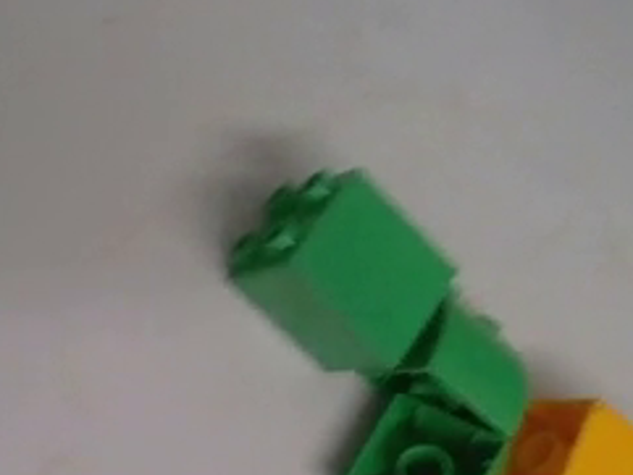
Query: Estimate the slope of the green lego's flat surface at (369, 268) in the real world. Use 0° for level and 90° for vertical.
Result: 1°
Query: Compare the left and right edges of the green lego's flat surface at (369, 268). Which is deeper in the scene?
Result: the right edge
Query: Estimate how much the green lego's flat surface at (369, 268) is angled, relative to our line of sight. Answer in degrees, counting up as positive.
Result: 8
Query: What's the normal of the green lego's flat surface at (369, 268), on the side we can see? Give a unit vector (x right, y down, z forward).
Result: (0.51, -0.15, -0.85)
